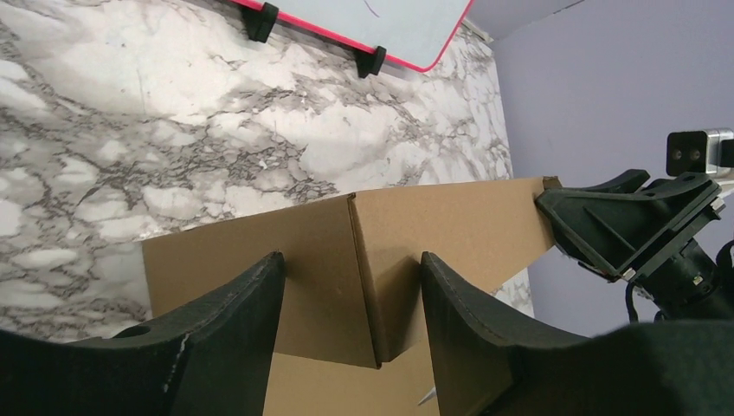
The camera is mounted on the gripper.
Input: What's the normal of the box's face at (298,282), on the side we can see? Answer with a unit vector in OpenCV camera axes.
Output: x=-0.64, y=0.04, z=-0.77
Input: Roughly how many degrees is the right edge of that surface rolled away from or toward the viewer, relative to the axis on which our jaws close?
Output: Toward by 40 degrees
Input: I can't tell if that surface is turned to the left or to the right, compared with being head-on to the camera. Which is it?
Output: Left
